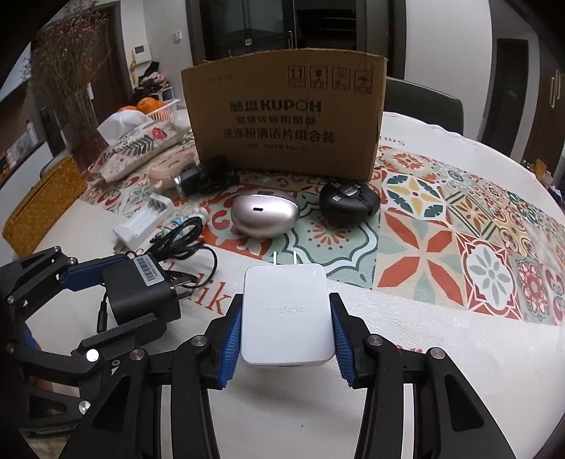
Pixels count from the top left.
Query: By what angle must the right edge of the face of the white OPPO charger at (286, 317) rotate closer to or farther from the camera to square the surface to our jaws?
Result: Turn it 1 degree farther from the camera
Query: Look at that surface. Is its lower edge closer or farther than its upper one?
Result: Closer
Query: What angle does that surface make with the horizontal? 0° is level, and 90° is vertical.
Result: 4 degrees
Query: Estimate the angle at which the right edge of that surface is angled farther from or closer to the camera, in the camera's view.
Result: 1 degree closer to the camera
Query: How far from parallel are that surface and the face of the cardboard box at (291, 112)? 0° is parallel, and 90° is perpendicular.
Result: 90 degrees
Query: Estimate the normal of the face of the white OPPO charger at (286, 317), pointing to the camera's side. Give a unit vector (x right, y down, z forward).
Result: x=-0.03, y=-0.66, z=-0.75
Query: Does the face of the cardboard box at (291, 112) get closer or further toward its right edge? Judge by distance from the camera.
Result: Closer
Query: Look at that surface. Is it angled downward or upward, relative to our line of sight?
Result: Downward
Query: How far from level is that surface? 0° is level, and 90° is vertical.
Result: 88 degrees
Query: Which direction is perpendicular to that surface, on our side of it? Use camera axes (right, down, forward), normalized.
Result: x=-0.27, y=0.72, z=-0.64
